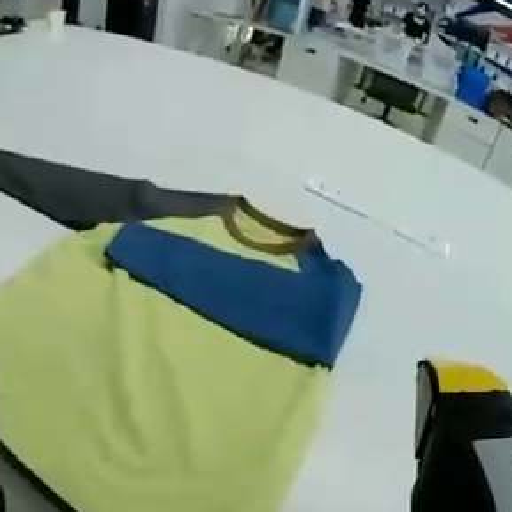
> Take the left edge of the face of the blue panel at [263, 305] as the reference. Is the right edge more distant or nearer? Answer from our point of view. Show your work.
Normal (right, down, forward): x=0.21, y=-0.73, z=-0.65
Result: More distant
